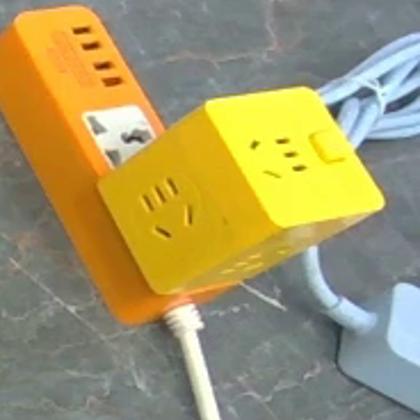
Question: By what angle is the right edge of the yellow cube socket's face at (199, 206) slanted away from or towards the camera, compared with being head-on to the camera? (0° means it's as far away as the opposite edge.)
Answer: 39° towards

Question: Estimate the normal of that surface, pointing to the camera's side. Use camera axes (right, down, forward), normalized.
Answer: [-0.62, 0.13, -0.78]

